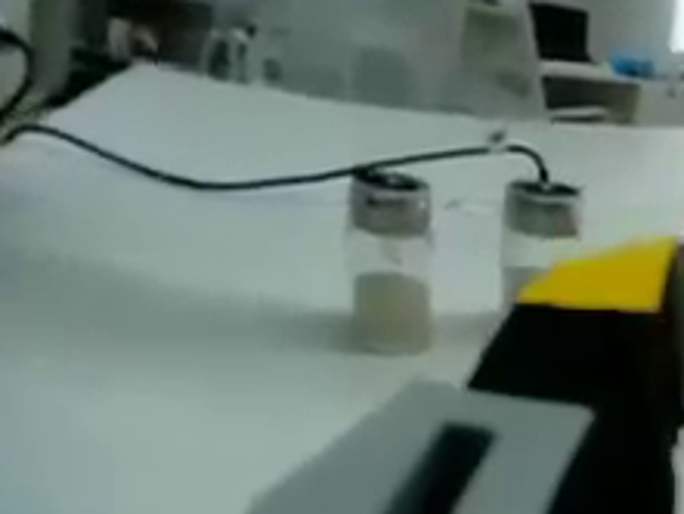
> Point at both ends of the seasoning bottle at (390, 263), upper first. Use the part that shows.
(387, 172) and (398, 353)
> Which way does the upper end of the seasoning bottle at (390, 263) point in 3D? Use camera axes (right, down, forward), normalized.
[-0.01, -0.93, -0.36]
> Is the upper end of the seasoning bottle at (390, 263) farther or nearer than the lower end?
Nearer.
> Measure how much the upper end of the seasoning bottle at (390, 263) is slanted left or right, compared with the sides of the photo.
Left by 3°.
